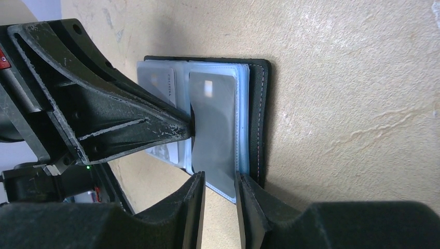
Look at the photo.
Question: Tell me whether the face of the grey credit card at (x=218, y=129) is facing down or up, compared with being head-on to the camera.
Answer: Down

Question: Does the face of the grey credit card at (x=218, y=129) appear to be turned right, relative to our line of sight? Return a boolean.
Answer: False

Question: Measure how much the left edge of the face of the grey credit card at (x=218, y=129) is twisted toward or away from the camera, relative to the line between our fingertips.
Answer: Away from the camera by 50 degrees

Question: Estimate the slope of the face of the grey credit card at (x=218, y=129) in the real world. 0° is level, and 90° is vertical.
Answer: 3 degrees

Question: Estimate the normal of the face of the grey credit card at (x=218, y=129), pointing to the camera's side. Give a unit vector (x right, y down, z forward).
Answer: x=-0.77, y=0.18, z=-0.61

